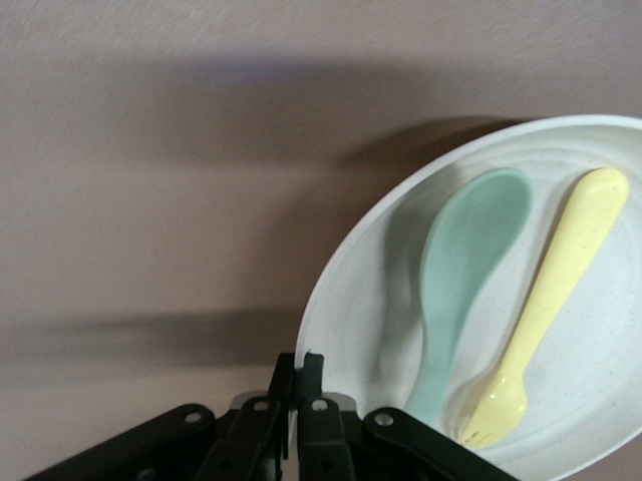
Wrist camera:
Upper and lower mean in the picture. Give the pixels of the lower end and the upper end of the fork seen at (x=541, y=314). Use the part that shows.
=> (x=474, y=453) and (x=609, y=168)
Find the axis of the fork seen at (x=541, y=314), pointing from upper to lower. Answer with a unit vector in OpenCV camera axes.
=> x=-0.18, y=0.91, z=0.37
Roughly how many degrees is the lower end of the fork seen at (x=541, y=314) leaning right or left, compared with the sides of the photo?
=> left by 25 degrees
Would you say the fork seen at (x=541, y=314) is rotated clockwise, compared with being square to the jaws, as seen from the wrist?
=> yes
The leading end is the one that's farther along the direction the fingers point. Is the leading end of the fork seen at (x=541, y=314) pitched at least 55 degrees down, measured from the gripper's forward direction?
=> yes
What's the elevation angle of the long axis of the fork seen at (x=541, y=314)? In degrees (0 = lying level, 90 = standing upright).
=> 0 degrees
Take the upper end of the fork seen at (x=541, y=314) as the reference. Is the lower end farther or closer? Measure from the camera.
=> farther
